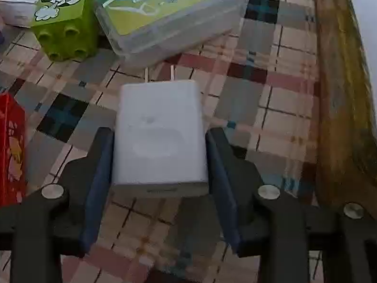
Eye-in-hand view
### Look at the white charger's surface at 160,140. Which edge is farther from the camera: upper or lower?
upper

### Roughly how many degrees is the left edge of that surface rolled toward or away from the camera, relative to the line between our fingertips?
away by 5°

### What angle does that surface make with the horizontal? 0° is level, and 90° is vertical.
4°

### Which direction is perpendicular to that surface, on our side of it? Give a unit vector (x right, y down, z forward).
(0.01, -0.44, -0.90)

